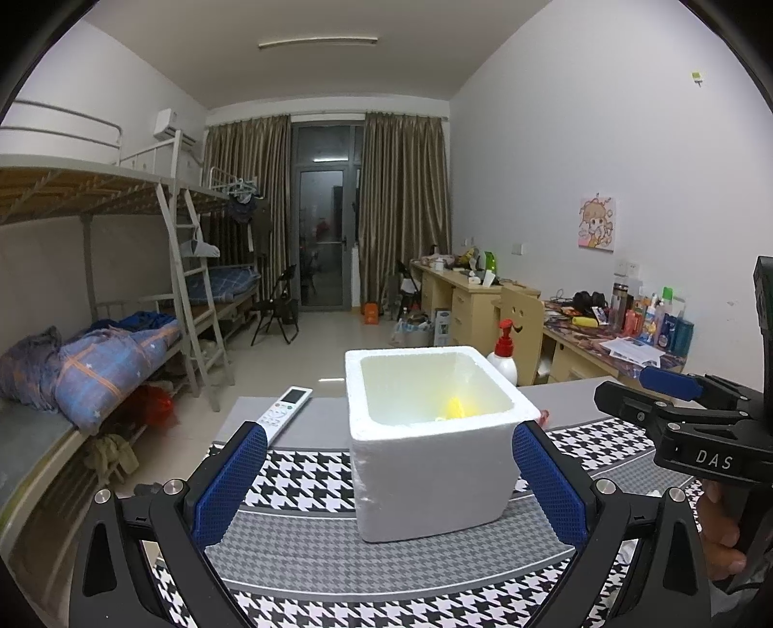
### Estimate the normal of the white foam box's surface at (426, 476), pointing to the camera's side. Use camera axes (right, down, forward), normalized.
(0.15, 0.27, -0.95)

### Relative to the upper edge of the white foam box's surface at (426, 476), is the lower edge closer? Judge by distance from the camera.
no

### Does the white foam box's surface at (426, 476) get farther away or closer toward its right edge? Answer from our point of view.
farther away

